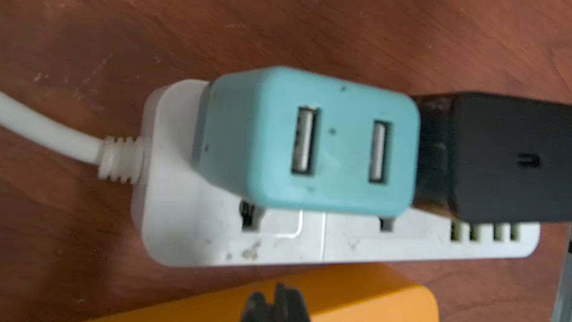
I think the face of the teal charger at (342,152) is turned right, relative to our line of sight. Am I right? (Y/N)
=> Y
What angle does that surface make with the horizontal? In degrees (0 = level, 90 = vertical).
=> 4 degrees
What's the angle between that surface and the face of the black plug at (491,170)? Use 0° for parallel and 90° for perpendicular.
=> 2 degrees
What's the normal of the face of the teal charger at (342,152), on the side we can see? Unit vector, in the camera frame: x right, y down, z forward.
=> (0.35, 0.11, -0.93)
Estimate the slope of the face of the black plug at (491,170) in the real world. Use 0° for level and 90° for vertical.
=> 1 degree
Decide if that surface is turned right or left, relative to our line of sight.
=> Right
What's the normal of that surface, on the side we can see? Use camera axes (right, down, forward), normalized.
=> (0.38, 0.12, -0.92)
